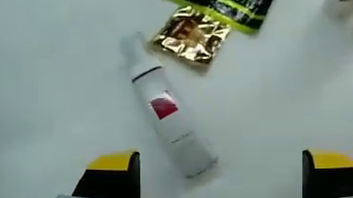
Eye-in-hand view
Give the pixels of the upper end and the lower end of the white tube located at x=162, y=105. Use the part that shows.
x=128, y=36 and x=202, y=172

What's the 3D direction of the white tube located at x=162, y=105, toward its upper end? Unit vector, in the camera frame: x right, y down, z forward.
(-0.47, -0.82, 0.31)

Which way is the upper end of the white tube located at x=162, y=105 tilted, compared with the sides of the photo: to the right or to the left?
left

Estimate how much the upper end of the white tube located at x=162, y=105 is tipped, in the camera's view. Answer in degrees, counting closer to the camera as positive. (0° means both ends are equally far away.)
-21

